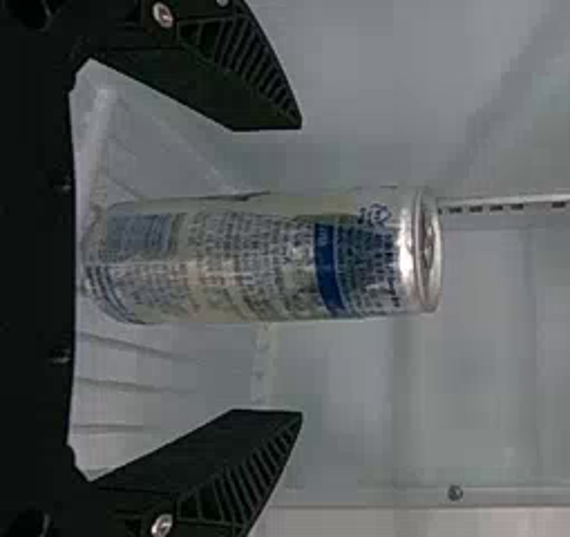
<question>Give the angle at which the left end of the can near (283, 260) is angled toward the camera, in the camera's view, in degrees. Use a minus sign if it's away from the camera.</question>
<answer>-30</answer>
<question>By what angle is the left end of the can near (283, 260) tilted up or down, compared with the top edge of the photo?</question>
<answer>3° down</answer>
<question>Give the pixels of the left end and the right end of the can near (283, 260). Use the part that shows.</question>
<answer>(82, 269) and (441, 253)</answer>
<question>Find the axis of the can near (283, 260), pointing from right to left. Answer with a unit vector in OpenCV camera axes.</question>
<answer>[-0.89, 0.04, 0.46]</answer>
